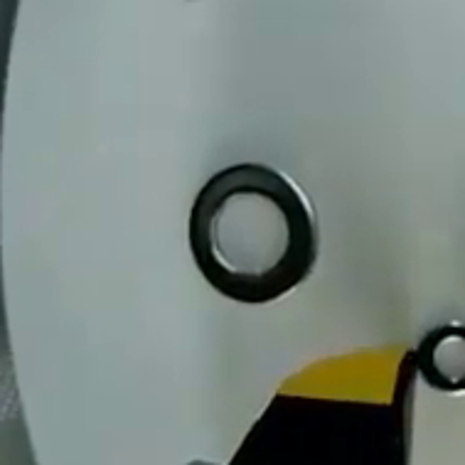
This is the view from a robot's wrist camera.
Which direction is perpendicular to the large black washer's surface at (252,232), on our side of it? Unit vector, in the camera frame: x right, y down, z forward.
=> (-0.39, 0.02, -0.92)
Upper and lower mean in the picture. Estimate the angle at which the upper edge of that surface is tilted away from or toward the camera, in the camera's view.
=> Toward by 2°.
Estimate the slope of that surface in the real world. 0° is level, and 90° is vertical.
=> 0°.
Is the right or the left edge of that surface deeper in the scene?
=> Left.
